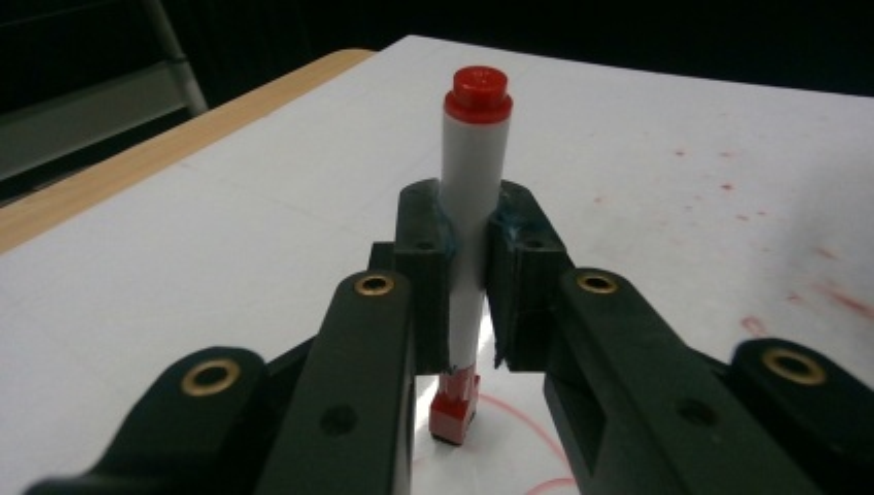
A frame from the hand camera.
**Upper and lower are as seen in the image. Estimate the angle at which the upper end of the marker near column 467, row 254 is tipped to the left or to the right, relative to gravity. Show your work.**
Ends: upper column 479, row 66; lower column 454, row 444
Axis, lower to upper (right, down, forward): (0.02, -0.85, -0.52)
Up: (-0.06, -0.74, -0.67)
Result: 5 degrees to the right.

